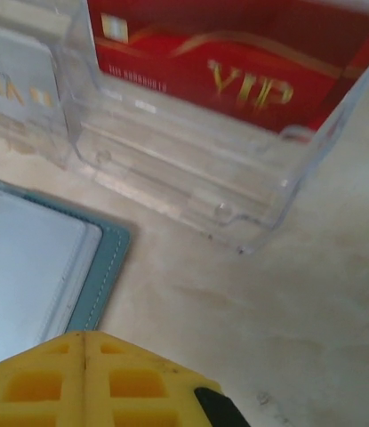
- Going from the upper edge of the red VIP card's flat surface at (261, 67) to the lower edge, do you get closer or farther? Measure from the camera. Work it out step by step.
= Normal (right, down, forward): (-0.40, 0.84, -0.36)
Result: farther
